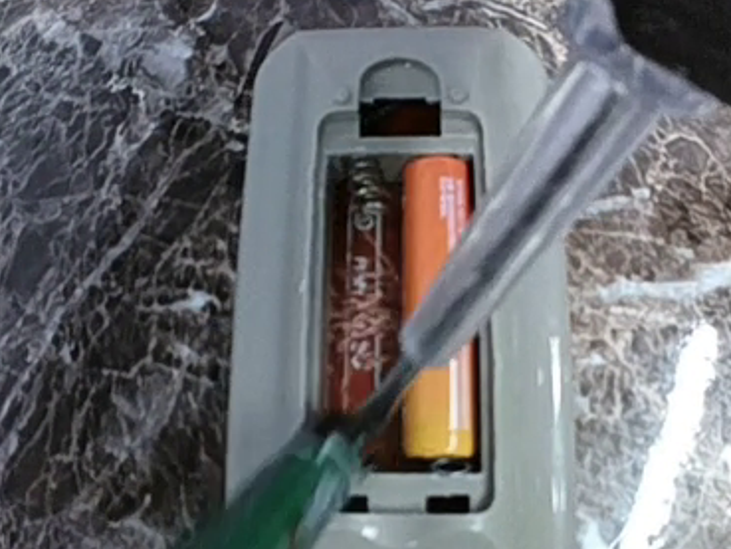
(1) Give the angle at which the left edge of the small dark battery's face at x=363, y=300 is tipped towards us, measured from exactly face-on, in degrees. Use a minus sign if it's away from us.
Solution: -3
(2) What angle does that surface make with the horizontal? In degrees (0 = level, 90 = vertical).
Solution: 4 degrees
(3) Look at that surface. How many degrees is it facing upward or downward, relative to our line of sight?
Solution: 17 degrees upward
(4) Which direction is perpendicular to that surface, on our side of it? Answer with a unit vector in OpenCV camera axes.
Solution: x=-0.05, y=-0.32, z=-0.95
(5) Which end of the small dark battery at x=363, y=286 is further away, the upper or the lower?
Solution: the upper end
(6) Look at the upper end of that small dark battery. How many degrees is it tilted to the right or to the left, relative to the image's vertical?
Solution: 4 degrees to the right
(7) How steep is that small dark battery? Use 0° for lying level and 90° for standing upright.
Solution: 1 degree
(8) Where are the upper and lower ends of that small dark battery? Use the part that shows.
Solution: x=371, y=159 and x=354, y=414
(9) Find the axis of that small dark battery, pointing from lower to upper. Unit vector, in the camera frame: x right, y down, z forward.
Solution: x=0.06, y=-0.95, z=0.32
